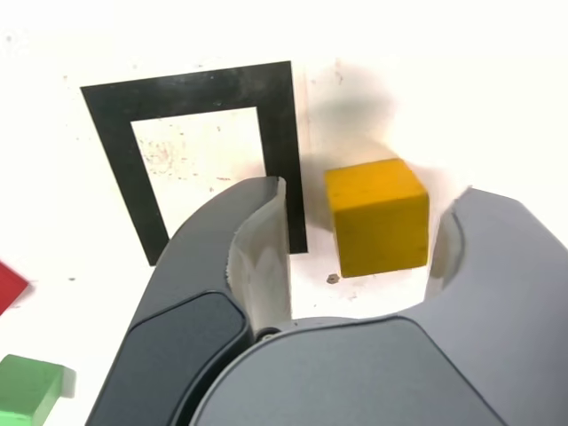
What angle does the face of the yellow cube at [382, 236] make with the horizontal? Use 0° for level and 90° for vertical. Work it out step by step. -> Normal (right, down, forward): (0.00, 0.48, -0.88)
Up: (0.00, 0.51, -0.86)
Result: 2°
